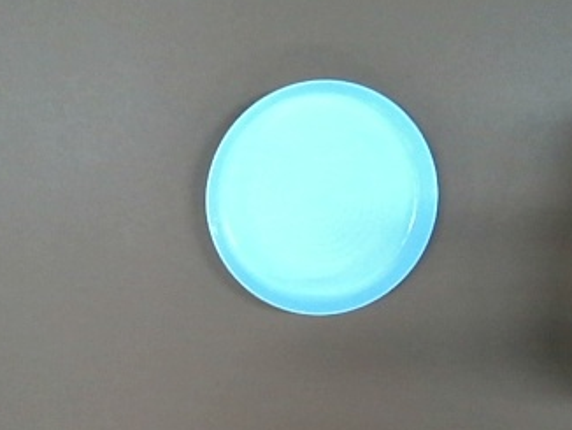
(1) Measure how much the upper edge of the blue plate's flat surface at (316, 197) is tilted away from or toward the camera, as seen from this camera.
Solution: 3° toward the camera.
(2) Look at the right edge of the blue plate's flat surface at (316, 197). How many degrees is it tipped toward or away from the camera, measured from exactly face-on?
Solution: 6° away from the camera.
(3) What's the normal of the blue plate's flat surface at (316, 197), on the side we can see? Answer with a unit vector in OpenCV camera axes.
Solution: [0.06, 0.08, -1.00]
